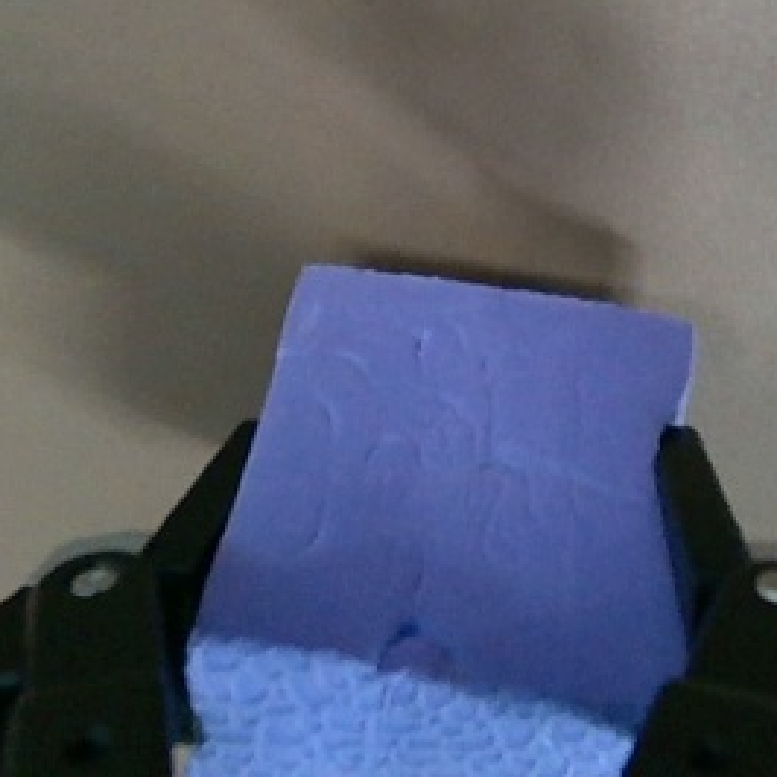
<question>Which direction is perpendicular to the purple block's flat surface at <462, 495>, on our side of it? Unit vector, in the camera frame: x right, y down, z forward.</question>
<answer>x=0.06, y=-0.63, z=-0.78</answer>
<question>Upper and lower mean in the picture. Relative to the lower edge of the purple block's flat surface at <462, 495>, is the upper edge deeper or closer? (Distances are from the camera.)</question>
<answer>deeper</answer>
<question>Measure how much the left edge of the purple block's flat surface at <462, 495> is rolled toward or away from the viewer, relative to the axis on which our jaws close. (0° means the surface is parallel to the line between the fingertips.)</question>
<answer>9° toward</answer>
